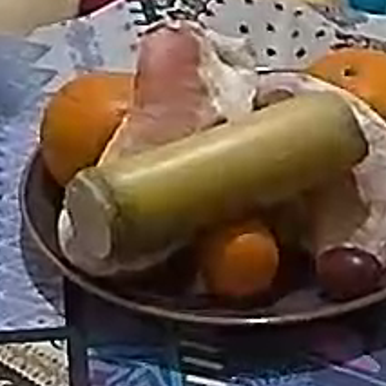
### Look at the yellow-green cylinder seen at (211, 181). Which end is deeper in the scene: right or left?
The right end.

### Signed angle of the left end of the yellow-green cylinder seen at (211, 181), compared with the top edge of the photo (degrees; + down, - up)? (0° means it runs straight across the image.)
22

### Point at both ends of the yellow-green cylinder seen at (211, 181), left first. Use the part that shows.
(61, 238) and (357, 117)

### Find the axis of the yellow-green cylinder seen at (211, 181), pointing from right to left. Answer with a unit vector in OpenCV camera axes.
[-0.89, 0.38, -0.25]

